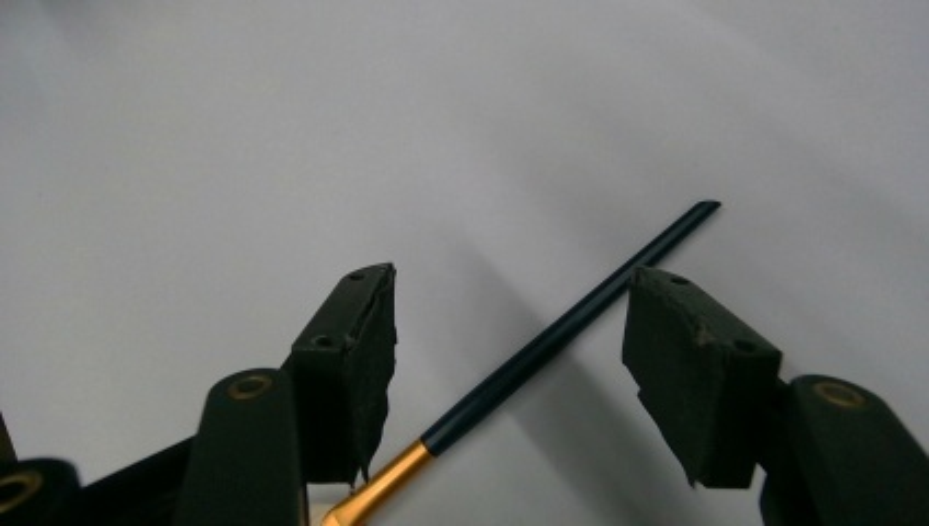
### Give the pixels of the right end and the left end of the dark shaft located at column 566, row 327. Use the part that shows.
column 714, row 200 and column 426, row 447

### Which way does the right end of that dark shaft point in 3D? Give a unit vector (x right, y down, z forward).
(0.77, -0.64, 0.06)

